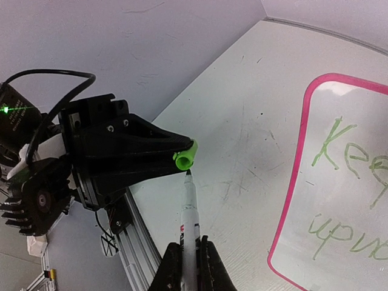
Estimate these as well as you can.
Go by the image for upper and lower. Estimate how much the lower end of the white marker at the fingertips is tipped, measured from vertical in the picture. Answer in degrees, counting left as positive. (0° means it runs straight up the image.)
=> -1
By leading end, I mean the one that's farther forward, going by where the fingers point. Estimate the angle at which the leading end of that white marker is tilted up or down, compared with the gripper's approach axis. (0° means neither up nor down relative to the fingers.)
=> 3 deg up
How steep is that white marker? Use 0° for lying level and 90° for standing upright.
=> 22 deg
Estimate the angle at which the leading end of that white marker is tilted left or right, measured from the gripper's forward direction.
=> 0 deg
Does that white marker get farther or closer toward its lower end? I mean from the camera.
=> Closer
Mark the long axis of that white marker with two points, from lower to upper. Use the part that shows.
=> (190, 290) and (189, 170)
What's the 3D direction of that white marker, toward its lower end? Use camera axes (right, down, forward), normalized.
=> x=0.02, y=0.49, z=-0.87
